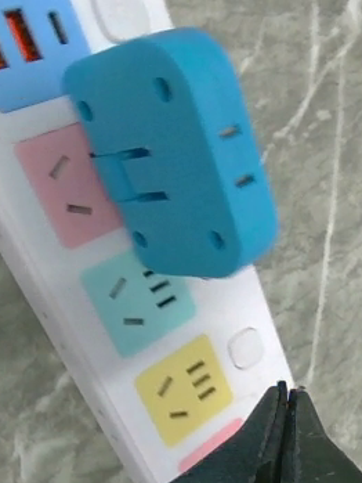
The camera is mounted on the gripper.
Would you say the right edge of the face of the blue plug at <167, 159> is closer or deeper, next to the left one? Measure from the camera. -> Closer.
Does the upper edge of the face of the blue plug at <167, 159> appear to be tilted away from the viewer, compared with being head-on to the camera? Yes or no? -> No.
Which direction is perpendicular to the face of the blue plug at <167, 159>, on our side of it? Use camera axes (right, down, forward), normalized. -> x=-0.71, y=0.43, z=-0.56
